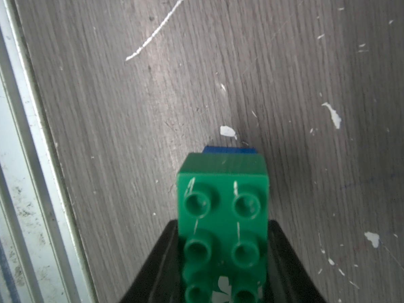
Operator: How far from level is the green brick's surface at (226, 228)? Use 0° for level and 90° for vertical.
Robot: 7°.
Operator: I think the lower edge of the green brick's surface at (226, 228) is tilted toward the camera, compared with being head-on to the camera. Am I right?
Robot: Nope.
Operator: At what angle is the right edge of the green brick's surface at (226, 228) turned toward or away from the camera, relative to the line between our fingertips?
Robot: 5° toward.
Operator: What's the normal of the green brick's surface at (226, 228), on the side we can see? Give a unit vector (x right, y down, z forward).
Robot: (-0.20, 0.22, -0.96)
